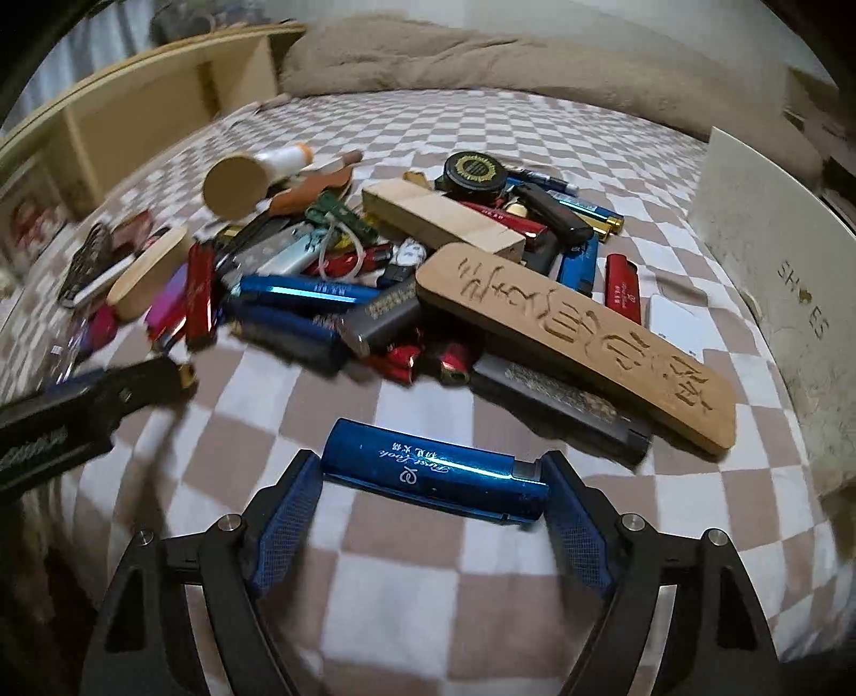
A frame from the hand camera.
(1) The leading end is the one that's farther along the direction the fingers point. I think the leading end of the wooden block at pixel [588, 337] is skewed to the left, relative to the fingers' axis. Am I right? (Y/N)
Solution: Y
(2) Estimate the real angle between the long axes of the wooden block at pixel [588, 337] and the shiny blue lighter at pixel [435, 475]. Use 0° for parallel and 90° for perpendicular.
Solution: 16°.
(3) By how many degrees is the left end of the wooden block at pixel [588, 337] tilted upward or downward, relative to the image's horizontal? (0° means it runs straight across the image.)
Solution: Up by 28°.
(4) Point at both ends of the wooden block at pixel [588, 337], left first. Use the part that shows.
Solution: [422, 260] and [739, 432]
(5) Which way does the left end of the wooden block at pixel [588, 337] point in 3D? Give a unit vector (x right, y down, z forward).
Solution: x=-0.84, y=-0.44, z=0.31
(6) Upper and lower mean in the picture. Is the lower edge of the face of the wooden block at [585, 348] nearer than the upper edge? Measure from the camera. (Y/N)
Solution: Y
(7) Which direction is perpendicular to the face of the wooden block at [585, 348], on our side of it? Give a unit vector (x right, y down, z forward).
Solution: x=0.03, y=-0.61, z=-0.79
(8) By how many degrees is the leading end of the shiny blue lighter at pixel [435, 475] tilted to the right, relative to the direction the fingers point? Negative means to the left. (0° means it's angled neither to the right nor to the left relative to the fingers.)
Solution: -74
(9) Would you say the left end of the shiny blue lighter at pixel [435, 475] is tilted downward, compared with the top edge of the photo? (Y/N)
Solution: N
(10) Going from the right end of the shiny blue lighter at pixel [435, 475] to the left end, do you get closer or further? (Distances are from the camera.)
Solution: Further.
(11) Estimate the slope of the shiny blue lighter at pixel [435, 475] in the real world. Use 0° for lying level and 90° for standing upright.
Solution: 2°.
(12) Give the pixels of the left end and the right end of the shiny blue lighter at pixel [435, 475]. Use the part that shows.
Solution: [326, 441] and [546, 500]
